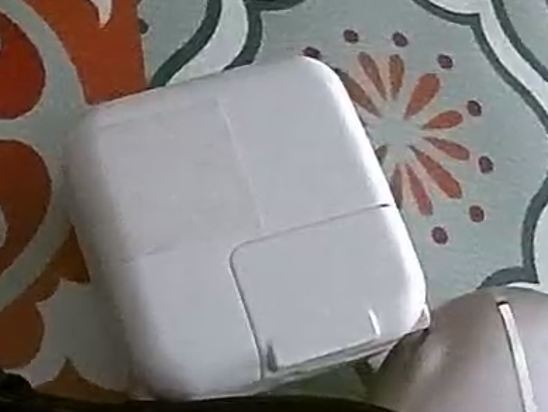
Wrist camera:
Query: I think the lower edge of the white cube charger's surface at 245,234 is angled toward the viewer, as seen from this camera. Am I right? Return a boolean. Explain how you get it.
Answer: Normal (right, down, forward): x=0.21, y=-0.35, z=-0.91
Result: True
